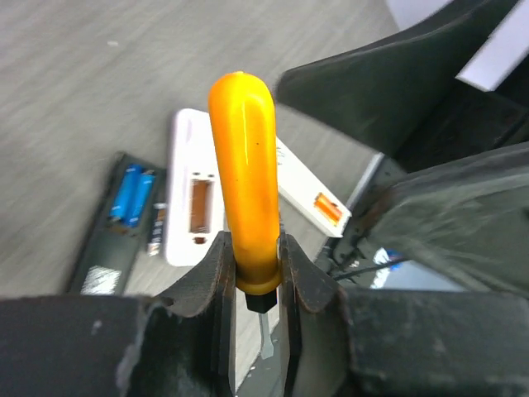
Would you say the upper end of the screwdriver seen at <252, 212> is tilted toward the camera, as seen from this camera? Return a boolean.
True

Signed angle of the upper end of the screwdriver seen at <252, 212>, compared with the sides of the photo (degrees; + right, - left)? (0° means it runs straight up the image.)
-5

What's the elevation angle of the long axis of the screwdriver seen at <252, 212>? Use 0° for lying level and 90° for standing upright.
27°

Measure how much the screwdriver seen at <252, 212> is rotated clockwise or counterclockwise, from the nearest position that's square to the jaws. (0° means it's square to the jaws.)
Counterclockwise by 3°

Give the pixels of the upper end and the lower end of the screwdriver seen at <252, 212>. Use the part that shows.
<240, 71> and <265, 357>

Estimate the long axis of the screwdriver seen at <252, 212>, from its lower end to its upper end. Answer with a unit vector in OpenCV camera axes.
[-0.05, -0.81, -0.58]

